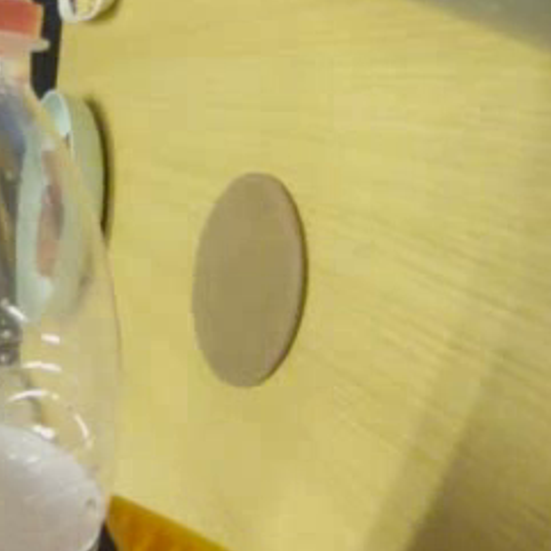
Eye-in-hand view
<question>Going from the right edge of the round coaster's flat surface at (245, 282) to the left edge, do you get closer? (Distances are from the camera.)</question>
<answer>no</answer>
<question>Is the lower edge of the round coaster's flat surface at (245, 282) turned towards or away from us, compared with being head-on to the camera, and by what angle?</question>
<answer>towards by 4°</answer>
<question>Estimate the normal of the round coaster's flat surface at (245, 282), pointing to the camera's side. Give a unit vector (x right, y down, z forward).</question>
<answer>(-0.84, -0.04, -0.53)</answer>
